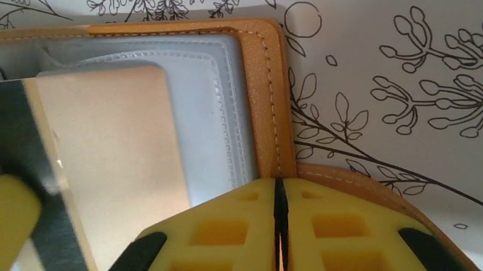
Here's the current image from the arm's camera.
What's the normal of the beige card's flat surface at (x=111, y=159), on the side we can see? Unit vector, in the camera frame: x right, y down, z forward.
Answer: x=-0.08, y=0.49, z=-0.87
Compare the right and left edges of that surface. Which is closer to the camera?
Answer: Right.
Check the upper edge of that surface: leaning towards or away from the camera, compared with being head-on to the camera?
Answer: Towards.
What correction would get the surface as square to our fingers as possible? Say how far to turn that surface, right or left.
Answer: 0 deg.
